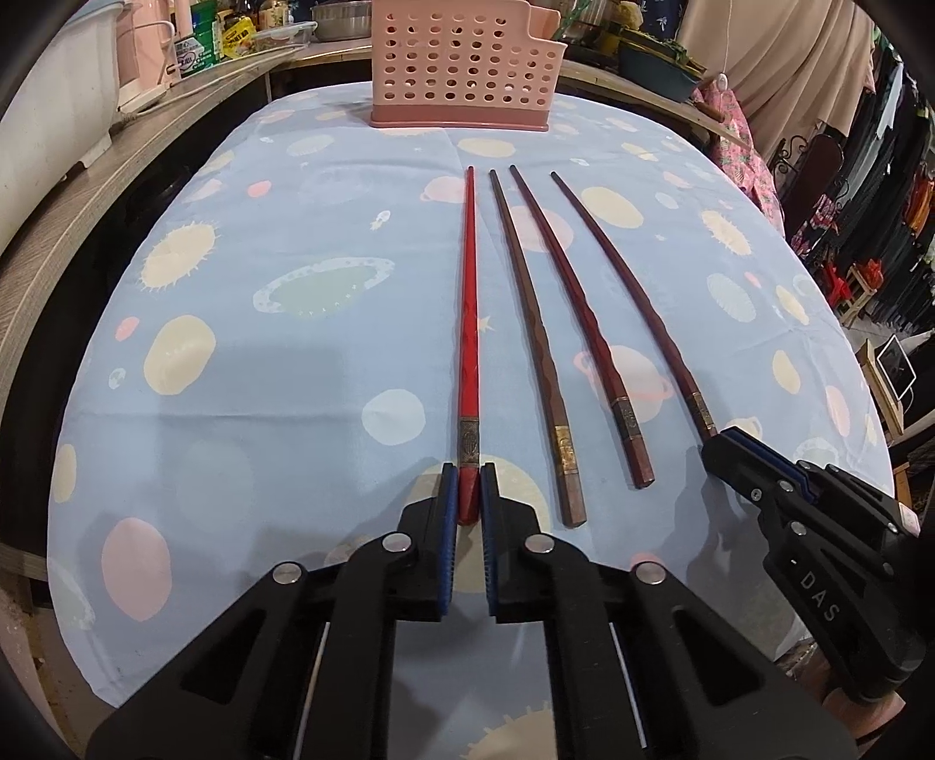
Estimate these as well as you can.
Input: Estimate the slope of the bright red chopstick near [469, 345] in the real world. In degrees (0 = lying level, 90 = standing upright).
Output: 0°
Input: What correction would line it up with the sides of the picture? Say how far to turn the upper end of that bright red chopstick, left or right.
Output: 0°
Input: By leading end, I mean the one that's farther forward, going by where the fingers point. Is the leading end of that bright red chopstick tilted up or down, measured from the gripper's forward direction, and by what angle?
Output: Up by 45°
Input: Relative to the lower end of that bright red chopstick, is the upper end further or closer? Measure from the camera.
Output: Further
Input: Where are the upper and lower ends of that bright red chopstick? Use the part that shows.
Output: [469, 166] and [468, 525]
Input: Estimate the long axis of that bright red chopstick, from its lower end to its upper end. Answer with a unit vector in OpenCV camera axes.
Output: x=0.00, y=-0.87, z=0.49
